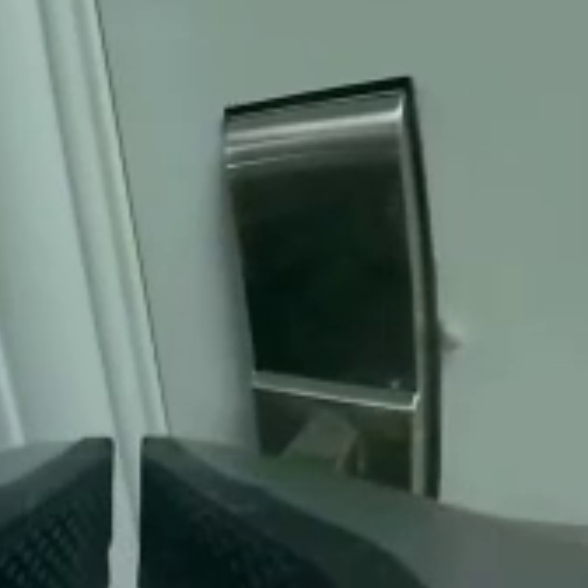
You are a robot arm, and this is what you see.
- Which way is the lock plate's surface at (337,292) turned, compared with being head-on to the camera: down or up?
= Down.
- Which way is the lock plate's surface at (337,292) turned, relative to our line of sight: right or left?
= Left.
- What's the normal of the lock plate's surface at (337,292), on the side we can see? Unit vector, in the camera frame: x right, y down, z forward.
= x=-0.41, y=0.27, z=-0.87
